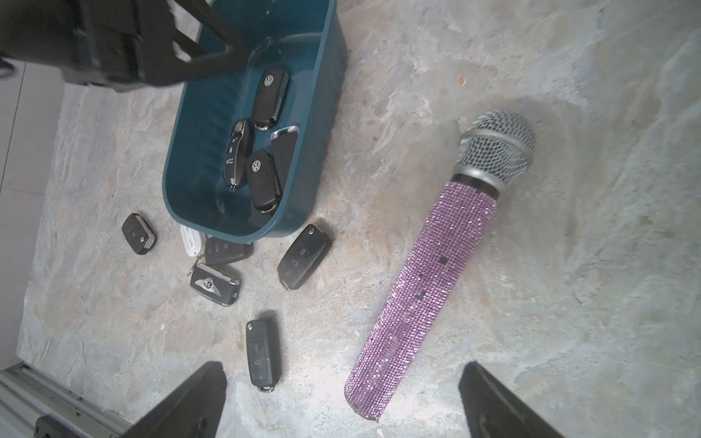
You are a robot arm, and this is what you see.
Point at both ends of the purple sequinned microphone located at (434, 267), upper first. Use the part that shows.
(514, 112) and (357, 413)
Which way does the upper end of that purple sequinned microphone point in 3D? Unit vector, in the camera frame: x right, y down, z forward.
x=0.44, y=-0.89, z=-0.09
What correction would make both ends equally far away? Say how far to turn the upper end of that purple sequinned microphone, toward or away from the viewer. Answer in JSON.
{"turn": "away", "degrees": 7}
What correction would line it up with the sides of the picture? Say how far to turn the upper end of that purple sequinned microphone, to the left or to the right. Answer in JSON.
{"turn": "left", "degrees": 28}
